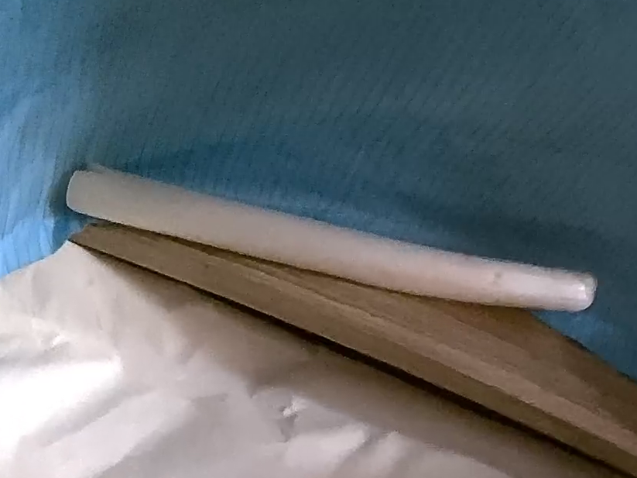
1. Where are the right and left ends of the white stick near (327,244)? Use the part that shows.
(587,319) and (64,201)
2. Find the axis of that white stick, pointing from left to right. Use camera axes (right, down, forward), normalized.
x=0.97, y=0.24, z=-0.01
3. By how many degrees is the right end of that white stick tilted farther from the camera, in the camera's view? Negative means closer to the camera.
0
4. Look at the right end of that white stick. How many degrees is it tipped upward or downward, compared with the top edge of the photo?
Downward by 13 degrees.
